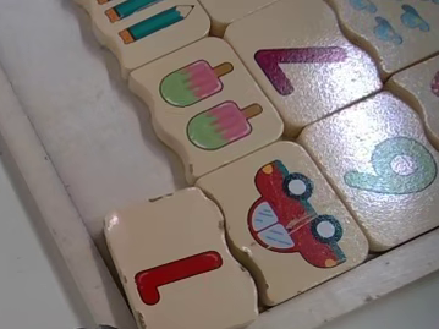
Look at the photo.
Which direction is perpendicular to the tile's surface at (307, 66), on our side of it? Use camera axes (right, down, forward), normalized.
x=0.20, y=-0.49, z=-0.85
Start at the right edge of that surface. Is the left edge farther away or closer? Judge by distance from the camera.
Closer
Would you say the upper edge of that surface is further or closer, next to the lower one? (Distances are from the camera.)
Further
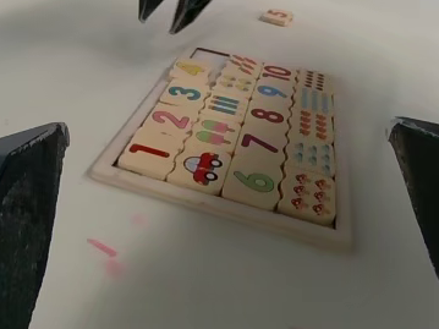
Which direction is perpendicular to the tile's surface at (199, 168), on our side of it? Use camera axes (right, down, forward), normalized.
x=0.17, y=-0.79, z=-0.59
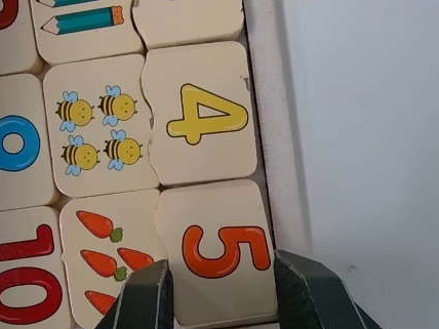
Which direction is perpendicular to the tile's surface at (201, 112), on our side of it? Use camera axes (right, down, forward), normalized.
x=0.02, y=-0.19, z=-0.98
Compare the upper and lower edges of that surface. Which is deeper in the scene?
The upper edge
